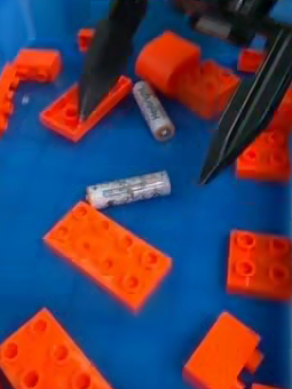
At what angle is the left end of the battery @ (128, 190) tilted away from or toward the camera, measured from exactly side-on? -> Toward by 5 degrees
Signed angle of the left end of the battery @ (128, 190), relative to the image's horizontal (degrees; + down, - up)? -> 12
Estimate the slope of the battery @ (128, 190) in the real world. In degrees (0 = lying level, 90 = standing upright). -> 2 degrees
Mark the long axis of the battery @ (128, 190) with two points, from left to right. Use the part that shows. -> (86, 199) and (169, 181)
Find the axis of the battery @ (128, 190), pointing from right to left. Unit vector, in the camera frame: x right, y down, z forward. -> x=-0.97, y=0.21, z=-0.12
